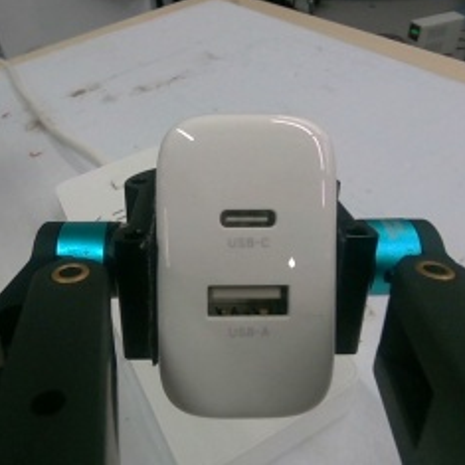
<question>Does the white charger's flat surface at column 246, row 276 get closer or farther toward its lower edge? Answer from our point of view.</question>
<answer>Farther.</answer>
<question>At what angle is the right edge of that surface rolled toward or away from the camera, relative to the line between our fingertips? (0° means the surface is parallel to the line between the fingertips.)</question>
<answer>1 deg toward.</answer>
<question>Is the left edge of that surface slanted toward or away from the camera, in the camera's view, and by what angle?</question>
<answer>7 deg toward.</answer>
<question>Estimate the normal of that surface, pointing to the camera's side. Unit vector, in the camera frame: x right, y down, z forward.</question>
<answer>x=0.08, y=0.08, z=-0.99</answer>
